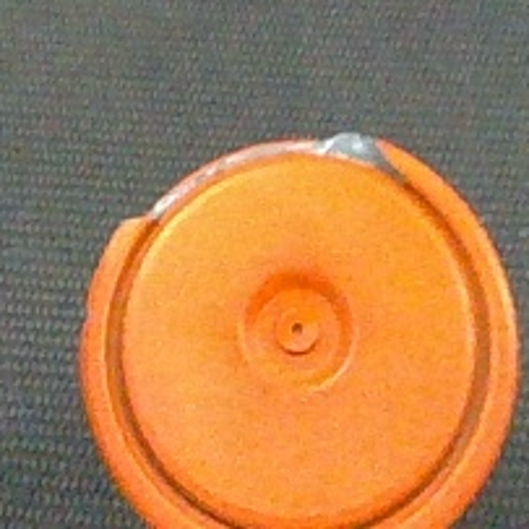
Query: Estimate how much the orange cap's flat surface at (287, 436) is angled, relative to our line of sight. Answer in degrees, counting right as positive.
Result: 0
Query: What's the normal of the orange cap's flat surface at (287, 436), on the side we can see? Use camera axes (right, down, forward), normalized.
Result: (-0.03, -0.26, -0.97)
